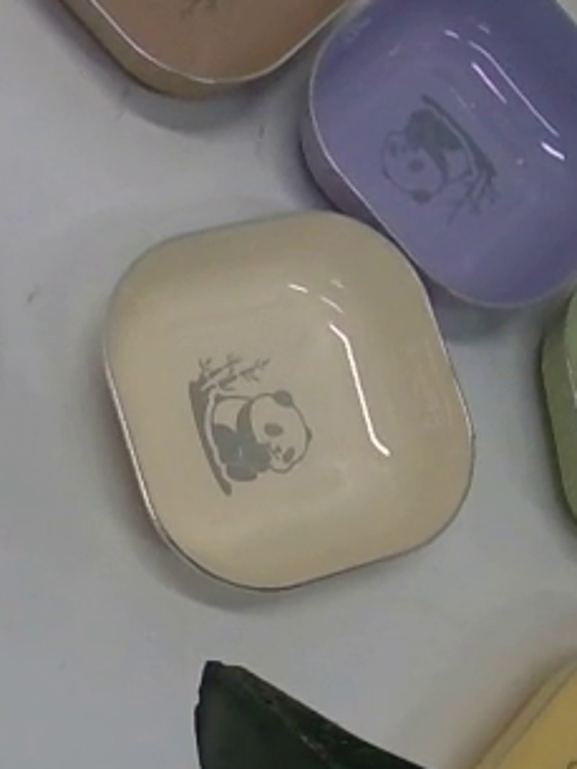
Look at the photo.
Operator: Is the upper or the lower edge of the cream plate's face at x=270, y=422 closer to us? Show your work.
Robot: Normal (right, down, forward): x=0.46, y=-0.29, z=-0.84
Result: lower
